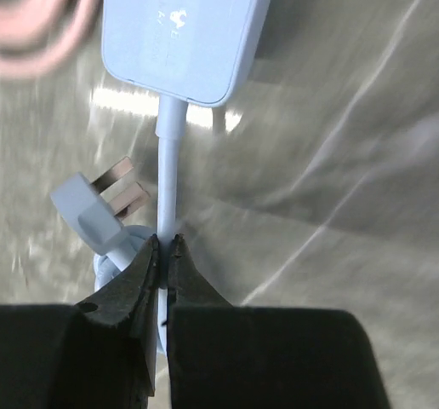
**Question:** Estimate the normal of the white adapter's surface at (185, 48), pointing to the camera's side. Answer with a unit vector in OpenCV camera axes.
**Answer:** (-0.29, 0.46, -0.84)

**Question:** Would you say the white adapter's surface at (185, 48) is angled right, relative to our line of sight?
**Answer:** no

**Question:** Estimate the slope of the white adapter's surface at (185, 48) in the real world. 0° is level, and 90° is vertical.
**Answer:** 5°

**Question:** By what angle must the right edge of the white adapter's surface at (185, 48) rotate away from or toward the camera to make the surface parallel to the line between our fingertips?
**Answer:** turn it 22° away from the camera

